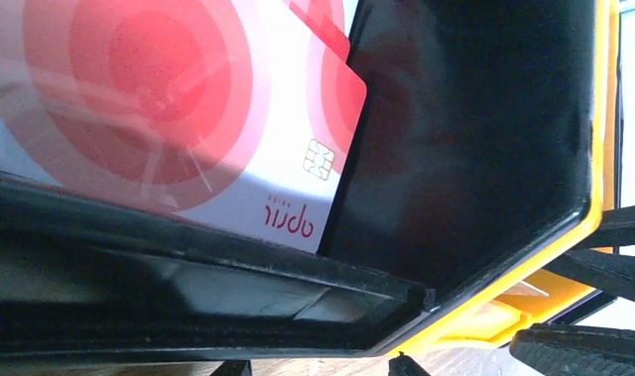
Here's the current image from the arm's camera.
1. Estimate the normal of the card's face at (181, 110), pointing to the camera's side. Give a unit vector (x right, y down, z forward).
[0.73, 0.11, -0.67]
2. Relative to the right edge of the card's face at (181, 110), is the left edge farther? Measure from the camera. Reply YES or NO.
NO
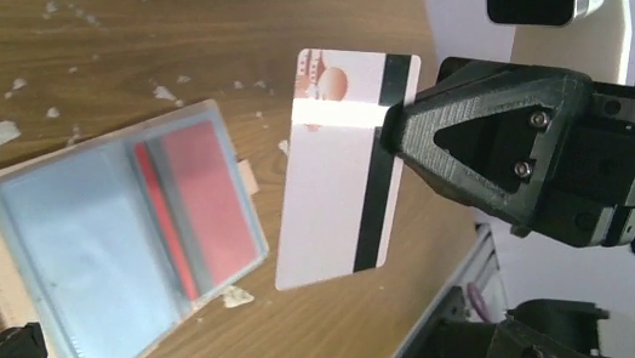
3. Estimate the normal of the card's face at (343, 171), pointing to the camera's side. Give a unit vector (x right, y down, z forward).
[0.60, 0.27, -0.76]
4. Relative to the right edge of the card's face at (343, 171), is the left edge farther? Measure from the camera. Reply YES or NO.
NO
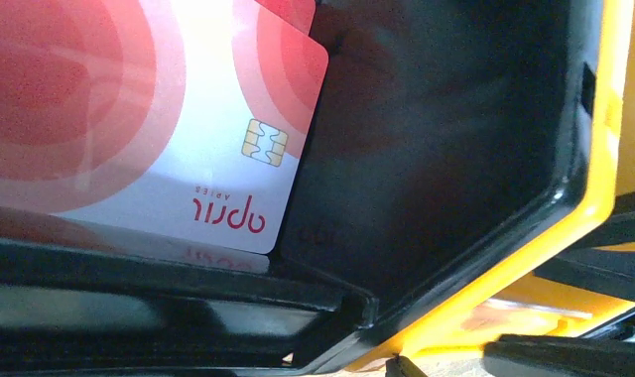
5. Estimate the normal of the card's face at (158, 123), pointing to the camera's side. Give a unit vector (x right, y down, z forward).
[0.59, 0.07, -0.81]
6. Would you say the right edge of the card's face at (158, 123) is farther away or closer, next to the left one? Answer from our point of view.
farther away
